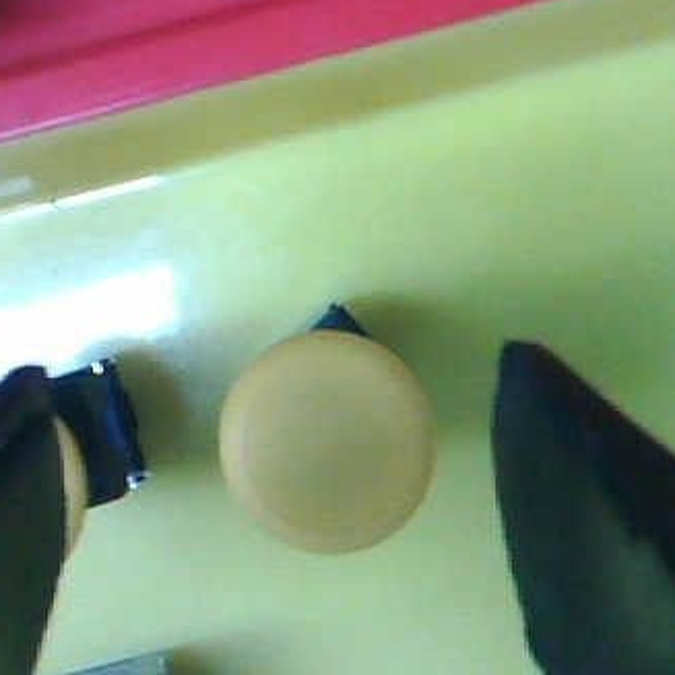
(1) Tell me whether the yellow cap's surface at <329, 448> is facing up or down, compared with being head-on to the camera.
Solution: Down.
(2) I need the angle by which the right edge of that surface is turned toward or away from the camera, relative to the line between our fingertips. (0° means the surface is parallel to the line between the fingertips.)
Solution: Toward by 3°.
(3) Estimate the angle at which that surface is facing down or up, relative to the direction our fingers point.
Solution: Up by 26°.
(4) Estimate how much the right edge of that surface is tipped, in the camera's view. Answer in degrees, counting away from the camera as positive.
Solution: -1
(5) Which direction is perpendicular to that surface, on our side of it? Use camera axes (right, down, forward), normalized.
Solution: x=-0.01, y=0.08, z=-1.00
